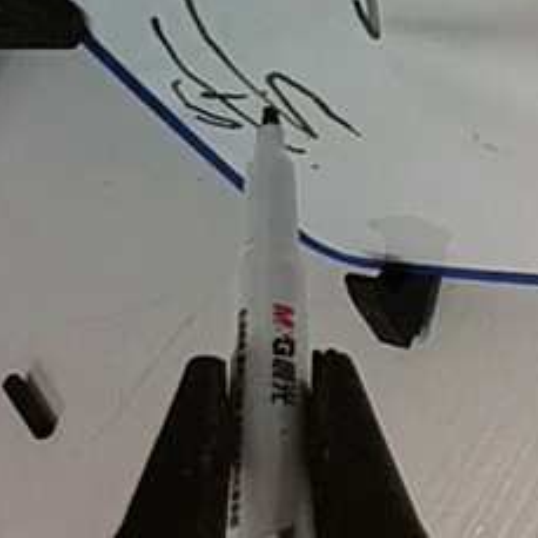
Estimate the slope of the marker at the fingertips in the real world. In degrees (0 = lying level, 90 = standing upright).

19 deg

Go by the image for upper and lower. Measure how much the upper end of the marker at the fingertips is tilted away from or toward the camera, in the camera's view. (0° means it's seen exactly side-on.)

44 deg away from the camera

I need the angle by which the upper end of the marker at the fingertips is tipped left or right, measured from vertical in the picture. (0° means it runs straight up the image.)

0 deg

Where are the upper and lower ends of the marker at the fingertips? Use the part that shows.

272,109 and 271,537

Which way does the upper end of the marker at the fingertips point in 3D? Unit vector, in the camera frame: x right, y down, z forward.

[0.01, -0.72, 0.69]

